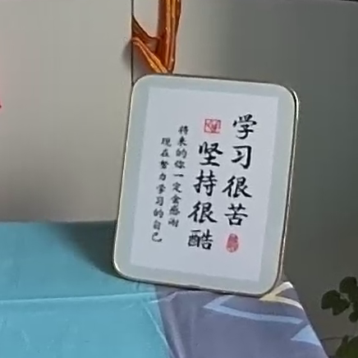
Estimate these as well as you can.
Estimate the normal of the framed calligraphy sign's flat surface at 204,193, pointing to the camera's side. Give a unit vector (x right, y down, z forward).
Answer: (-0.16, -0.03, -0.99)
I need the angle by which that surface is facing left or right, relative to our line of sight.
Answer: 6 degrees left
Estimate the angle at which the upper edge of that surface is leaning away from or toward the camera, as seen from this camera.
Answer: 0 degrees
